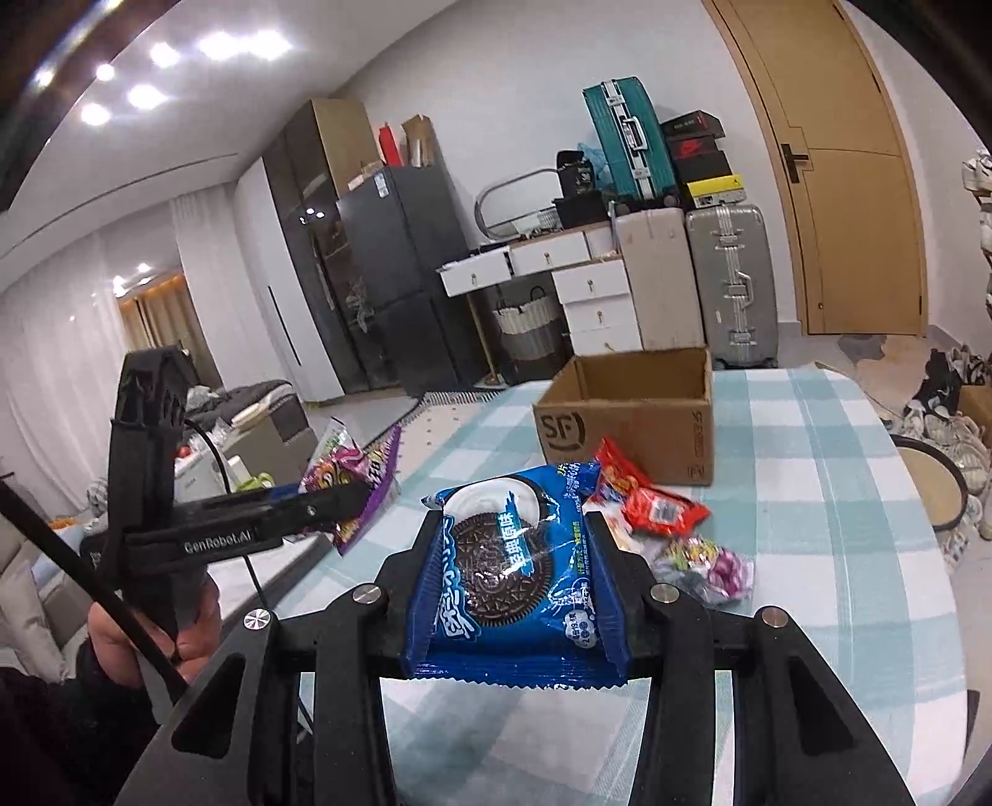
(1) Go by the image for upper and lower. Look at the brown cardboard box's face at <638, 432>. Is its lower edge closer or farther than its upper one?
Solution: Farther.
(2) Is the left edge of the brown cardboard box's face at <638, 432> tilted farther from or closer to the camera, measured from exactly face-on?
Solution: Farther from the camera.
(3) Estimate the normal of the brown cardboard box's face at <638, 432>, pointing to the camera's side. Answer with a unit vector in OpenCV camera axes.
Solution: (-0.51, 0.45, -0.74)
